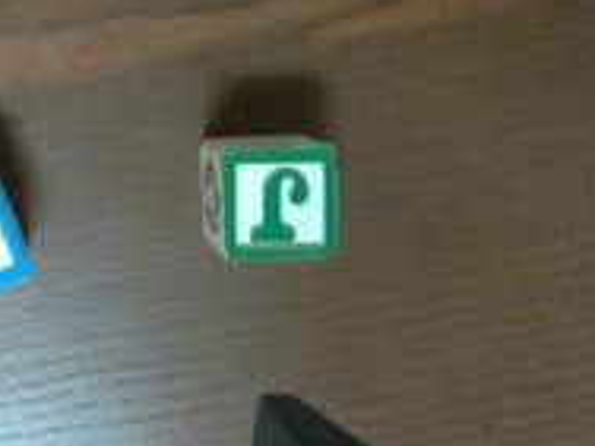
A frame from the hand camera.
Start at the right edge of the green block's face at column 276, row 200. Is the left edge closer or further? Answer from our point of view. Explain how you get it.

Normal (right, down, forward): [0.25, 0.14, -0.96]
Result: closer

